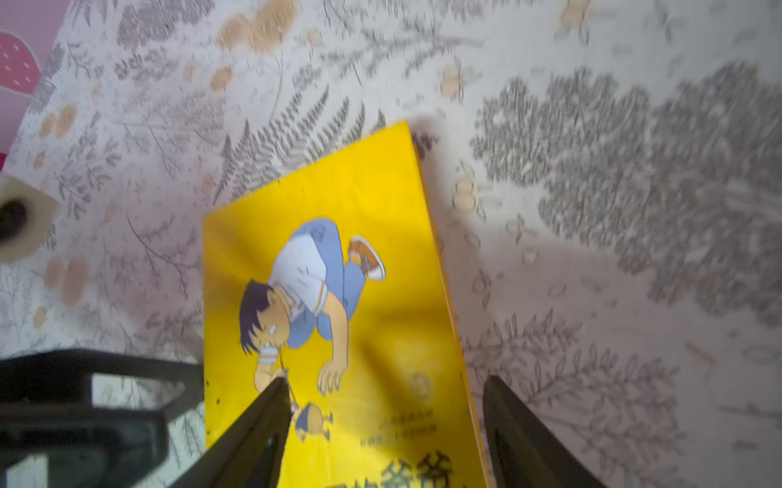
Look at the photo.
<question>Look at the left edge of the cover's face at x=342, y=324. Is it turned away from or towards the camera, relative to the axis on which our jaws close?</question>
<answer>Away</answer>
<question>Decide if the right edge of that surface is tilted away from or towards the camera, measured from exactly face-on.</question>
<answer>Towards</answer>
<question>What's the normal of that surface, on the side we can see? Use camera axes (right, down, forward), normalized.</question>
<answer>x=-0.36, y=-0.11, z=-0.93</answer>
